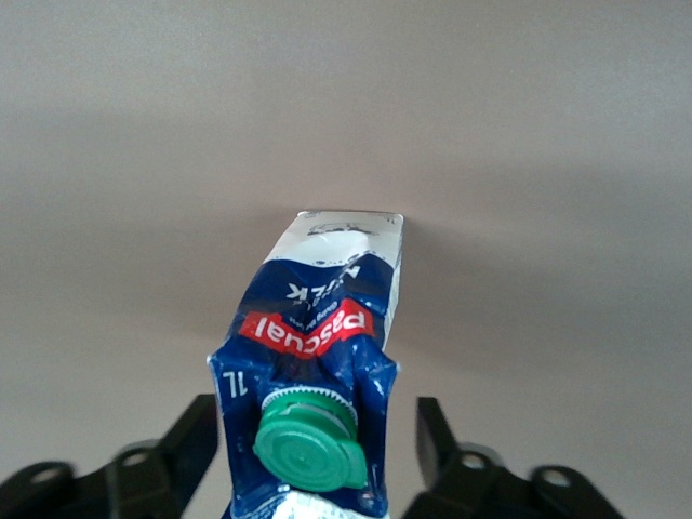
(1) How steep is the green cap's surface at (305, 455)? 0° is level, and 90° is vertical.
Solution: 7 deg
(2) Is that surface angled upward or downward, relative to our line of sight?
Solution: downward
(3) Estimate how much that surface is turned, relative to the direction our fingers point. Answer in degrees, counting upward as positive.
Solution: -17
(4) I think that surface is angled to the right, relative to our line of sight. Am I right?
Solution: nope
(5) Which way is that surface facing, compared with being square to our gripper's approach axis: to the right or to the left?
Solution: to the left
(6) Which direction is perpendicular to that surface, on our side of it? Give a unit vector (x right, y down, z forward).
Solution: x=-0.21, y=0.40, z=-0.89
